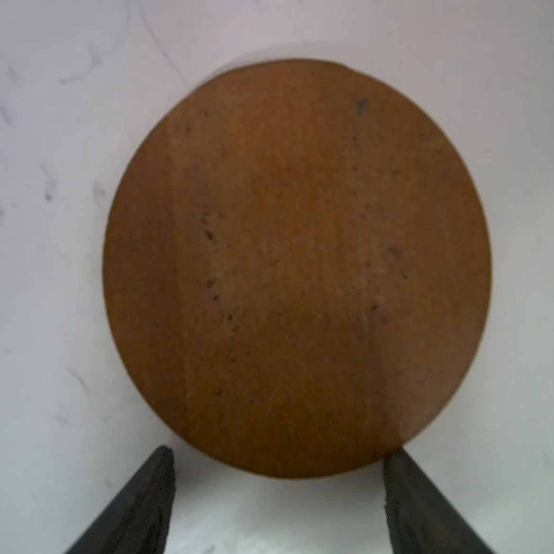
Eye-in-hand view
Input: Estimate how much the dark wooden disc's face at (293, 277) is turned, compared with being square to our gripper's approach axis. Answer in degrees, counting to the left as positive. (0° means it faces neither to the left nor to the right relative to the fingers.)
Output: 1
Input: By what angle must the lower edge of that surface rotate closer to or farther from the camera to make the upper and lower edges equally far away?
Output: turn it farther from the camera by 3 deg
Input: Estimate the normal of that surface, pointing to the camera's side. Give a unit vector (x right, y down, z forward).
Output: x=-0.02, y=-0.05, z=-1.00
